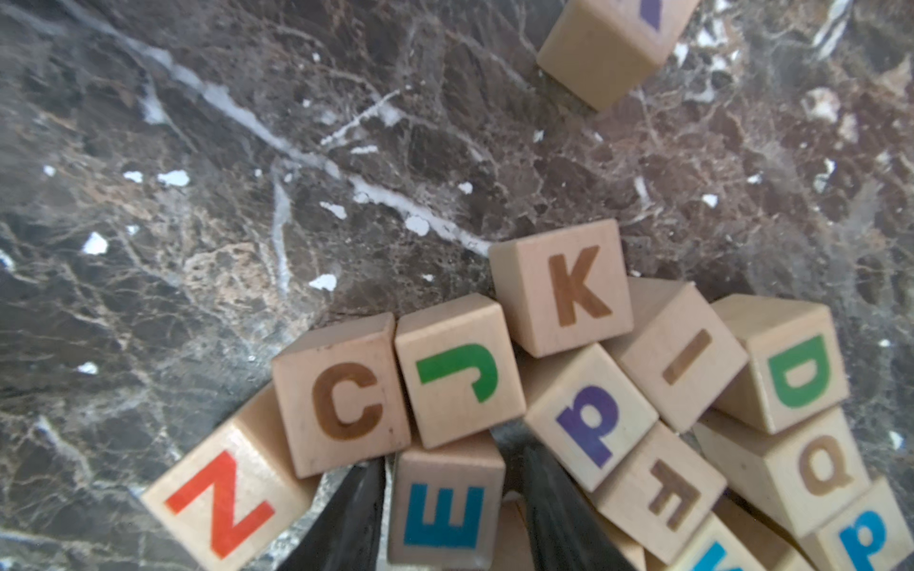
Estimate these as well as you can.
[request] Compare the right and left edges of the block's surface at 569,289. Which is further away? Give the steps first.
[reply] Normal (right, down, forward): x=0.13, y=0.06, z=-0.99
Result: Right
